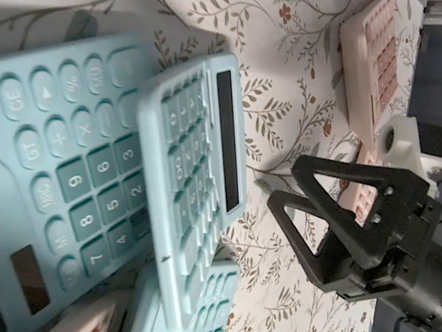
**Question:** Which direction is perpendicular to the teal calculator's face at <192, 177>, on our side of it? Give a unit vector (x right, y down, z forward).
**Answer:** x=0.98, y=-0.02, z=-0.21

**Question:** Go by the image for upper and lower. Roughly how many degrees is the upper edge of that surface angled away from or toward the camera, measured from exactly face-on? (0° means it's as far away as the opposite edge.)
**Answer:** 2 degrees away

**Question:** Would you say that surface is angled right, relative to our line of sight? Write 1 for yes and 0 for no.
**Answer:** 1

